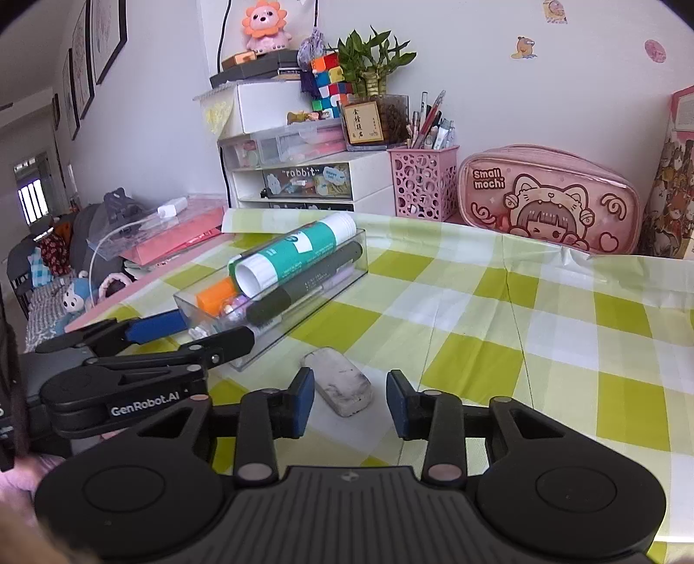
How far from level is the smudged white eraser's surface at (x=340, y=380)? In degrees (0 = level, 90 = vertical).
7 deg
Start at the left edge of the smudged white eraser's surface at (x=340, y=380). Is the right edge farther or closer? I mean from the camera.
closer
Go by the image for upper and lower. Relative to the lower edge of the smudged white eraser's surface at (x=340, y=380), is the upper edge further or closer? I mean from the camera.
further
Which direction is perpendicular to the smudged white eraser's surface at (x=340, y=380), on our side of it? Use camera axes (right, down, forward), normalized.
x=-0.20, y=-0.81, z=-0.56
